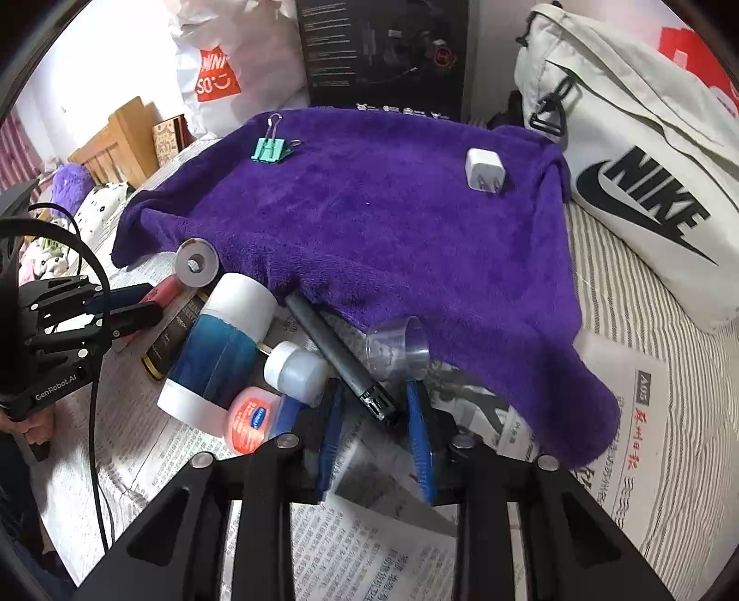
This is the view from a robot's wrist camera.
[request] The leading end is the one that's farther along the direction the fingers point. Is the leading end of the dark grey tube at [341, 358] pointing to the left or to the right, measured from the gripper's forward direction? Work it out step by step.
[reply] Ends: upper [290, 293]; lower [394, 421]
Axis, lower to upper (right, down, forward): (-0.62, -0.63, 0.47)
Fingers: (0.02, -0.21, 0.98)
Result: Left.
